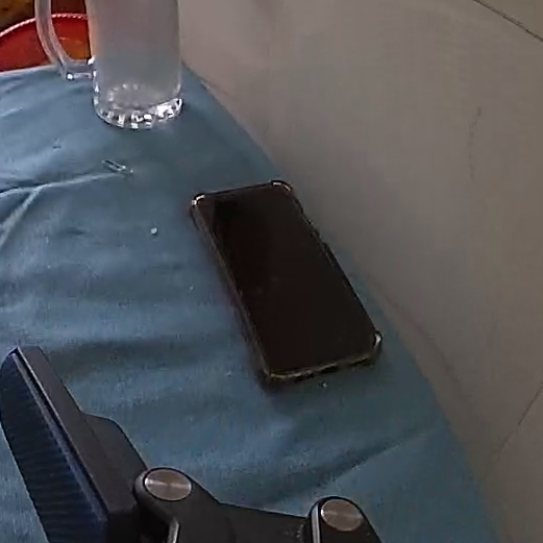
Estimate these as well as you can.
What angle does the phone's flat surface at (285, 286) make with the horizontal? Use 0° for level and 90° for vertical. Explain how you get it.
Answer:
Normal (right, down, forward): [0.13, -0.73, -0.67]
Up: [0.19, -0.75, -0.64]
Result: 4°
